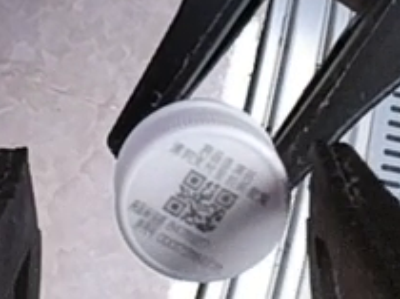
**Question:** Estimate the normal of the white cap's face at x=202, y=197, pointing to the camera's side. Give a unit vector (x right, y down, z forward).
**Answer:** [0.02, 0.25, -0.97]

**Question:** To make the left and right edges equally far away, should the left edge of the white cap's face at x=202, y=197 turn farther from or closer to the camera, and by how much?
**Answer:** turn it 2° farther from the camera

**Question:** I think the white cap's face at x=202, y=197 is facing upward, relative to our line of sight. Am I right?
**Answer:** no

